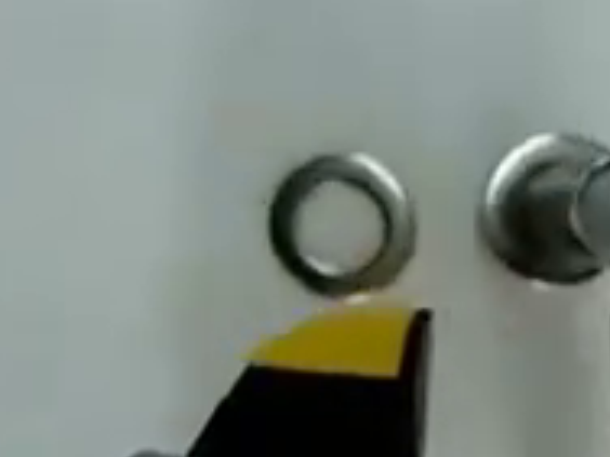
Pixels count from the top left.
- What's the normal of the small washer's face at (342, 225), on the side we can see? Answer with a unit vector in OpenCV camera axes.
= [-0.18, 0.03, -0.98]
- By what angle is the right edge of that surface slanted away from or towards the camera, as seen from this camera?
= Towards by 7 degrees
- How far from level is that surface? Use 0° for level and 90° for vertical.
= 0 degrees
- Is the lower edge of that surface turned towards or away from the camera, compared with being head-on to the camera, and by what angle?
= Away by 2 degrees
